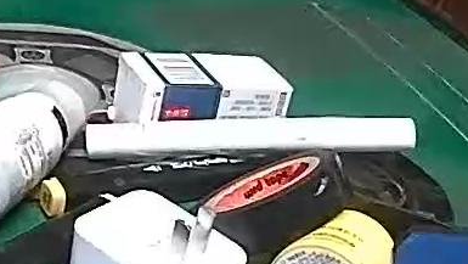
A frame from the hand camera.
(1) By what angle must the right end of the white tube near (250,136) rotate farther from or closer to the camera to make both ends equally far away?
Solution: Turn it closer to the camera by 5°
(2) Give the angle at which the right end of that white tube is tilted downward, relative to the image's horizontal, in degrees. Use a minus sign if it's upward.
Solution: -2
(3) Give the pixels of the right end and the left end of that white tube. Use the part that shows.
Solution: (415,132) and (84,144)
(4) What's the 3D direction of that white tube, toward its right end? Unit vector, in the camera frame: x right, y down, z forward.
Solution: x=1.00, y=-0.05, z=0.05
